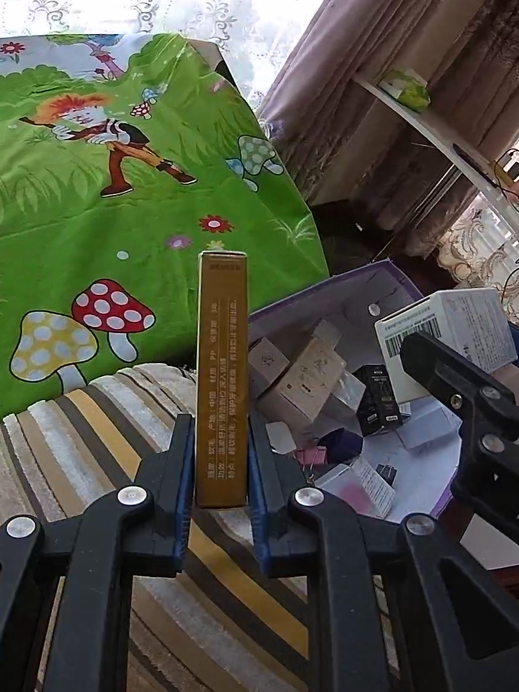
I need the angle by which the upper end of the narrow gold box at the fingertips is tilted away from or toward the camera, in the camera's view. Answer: away from the camera by 11 degrees
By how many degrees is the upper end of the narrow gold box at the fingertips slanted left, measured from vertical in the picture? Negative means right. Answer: 0
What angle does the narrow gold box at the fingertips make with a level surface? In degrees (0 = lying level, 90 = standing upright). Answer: 15 degrees
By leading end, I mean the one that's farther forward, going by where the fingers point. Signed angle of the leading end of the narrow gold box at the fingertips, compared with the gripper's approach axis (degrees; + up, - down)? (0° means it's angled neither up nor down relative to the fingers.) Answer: 57
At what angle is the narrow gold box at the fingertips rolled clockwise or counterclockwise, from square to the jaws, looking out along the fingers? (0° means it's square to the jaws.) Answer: clockwise by 1 degree
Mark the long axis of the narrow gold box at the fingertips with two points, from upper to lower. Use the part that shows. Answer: (223,249) and (221,509)
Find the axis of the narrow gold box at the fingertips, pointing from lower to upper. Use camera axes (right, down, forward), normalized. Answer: [-0.02, -0.97, 0.26]
